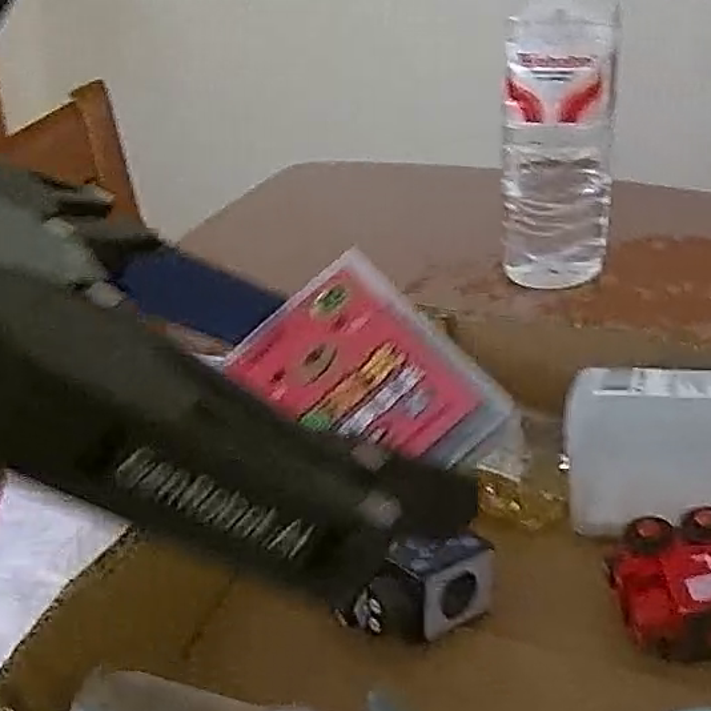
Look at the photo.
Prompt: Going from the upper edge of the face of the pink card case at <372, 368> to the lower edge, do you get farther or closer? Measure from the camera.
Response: closer

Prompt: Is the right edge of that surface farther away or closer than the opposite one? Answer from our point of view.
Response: closer

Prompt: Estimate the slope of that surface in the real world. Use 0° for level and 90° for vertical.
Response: 21°

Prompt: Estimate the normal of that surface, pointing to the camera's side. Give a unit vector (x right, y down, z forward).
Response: [-0.43, -0.64, -0.64]

